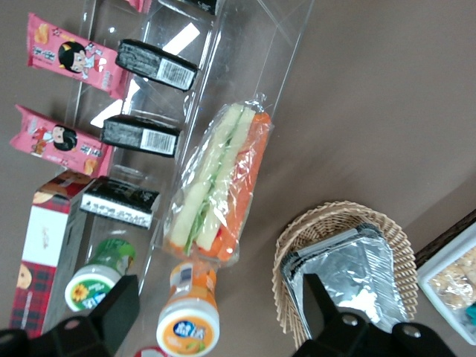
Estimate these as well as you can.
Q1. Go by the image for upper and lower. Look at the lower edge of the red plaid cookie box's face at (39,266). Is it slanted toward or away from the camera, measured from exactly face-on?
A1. Away.

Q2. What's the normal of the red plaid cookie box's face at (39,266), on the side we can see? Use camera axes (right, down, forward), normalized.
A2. (0.10, 0.30, -0.95)

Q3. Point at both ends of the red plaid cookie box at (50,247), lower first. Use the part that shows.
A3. (29,337) and (67,170)

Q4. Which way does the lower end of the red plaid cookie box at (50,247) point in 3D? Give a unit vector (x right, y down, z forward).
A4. (-0.34, 0.92, 0.22)

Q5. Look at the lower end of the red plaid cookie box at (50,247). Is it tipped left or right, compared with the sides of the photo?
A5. Left.

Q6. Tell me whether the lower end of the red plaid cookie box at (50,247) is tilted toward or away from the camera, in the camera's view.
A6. Away.

